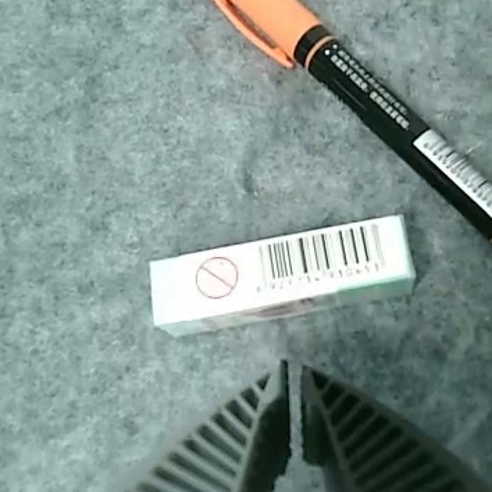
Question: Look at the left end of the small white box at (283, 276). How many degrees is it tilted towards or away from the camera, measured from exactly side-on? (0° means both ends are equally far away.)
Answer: 6° away

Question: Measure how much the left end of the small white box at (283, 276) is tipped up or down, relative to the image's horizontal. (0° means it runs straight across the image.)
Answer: 11° down

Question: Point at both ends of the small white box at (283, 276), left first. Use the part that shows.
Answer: (150, 302) and (410, 252)

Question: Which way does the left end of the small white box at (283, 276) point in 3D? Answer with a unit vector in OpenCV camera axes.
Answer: (-0.97, 0.19, 0.15)

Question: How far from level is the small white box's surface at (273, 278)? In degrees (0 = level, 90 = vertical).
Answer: 1°

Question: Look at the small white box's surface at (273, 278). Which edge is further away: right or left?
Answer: left

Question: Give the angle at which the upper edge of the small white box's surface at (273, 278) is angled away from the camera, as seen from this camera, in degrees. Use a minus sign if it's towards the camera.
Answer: 14

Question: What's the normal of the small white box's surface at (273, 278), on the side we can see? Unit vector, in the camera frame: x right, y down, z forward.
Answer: (-0.20, -0.30, -0.93)

